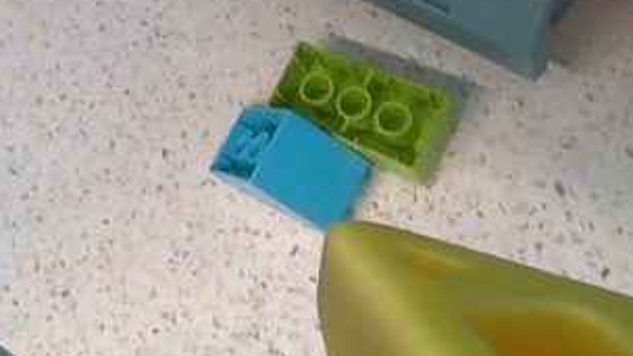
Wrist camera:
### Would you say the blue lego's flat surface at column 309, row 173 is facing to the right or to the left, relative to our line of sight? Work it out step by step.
Normal (right, down, forward): (0.42, 0.13, -0.90)
Result: right

